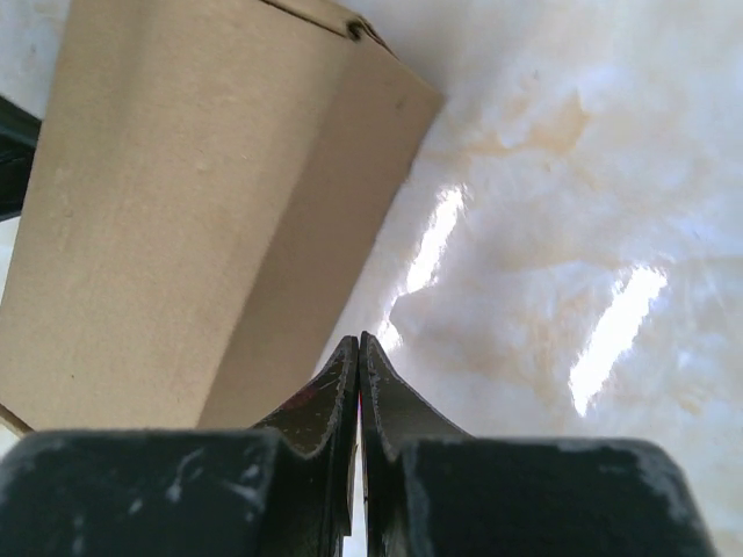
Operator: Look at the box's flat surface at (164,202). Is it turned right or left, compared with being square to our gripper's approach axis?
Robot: left
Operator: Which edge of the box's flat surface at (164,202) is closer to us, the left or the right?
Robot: right
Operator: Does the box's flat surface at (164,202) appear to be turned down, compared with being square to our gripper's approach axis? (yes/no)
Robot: no
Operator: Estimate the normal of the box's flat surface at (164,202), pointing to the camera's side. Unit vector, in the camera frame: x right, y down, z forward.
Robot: [-0.31, 0.15, -0.94]
